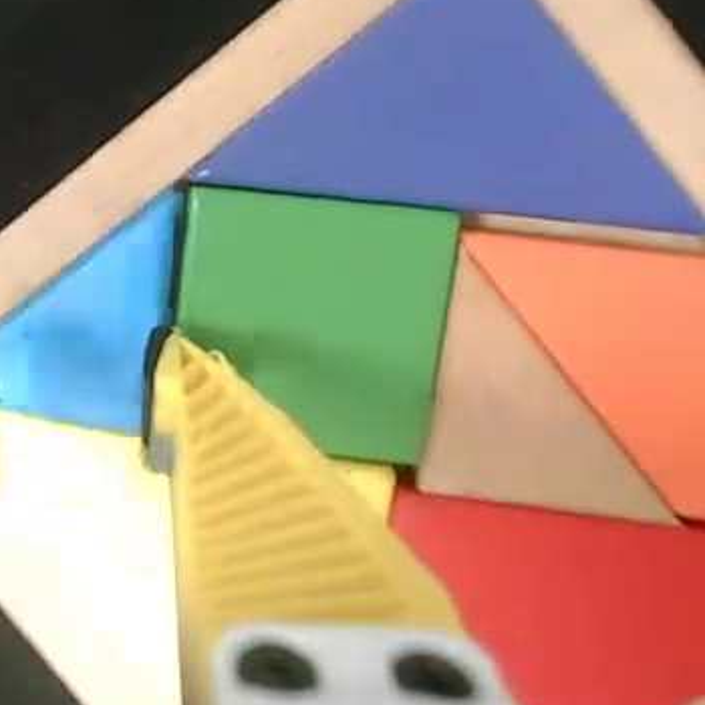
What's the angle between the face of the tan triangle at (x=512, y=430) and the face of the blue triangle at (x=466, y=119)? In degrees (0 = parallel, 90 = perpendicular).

2 degrees

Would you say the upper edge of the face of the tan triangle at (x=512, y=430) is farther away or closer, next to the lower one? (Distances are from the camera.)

closer

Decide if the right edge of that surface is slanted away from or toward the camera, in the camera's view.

away

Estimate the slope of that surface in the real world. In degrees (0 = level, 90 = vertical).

3 degrees

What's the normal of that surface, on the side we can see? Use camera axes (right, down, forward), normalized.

x=0.17, y=0.23, z=-0.96

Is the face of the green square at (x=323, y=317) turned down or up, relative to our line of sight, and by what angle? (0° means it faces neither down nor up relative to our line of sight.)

12 degrees down

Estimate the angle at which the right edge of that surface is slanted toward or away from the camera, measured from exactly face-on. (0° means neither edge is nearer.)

8 degrees away

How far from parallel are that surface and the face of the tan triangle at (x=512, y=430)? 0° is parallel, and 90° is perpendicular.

1 degree

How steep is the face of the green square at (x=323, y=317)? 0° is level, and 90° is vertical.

3 degrees

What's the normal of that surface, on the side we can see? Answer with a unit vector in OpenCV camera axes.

x=0.17, y=0.25, z=-0.95

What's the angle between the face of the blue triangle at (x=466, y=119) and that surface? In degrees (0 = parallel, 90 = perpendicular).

1 degree

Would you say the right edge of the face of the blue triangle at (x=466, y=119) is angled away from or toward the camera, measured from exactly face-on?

away

